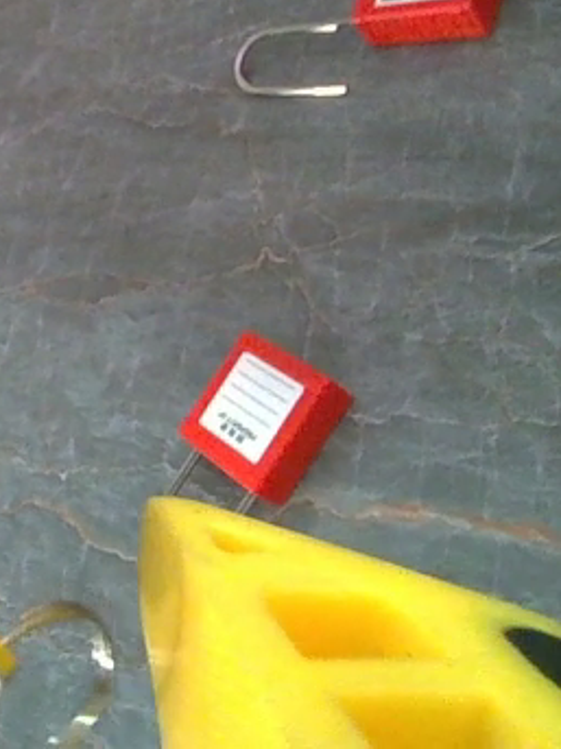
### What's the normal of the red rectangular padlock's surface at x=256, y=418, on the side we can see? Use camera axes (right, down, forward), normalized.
(-0.43, -0.30, -0.85)

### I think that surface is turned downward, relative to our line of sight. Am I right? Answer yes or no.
no

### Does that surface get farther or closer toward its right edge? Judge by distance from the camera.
closer

